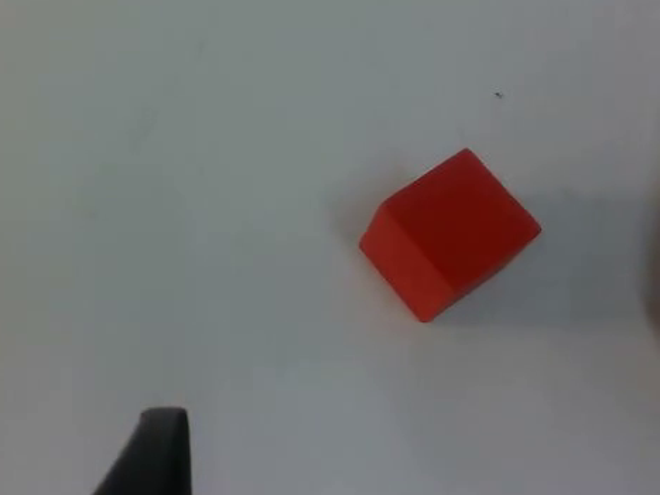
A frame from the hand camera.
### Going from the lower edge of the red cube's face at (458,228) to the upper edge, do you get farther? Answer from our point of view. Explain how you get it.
Normal (right, down, forward): x=0.16, y=-0.40, z=-0.90
Result: Yes.

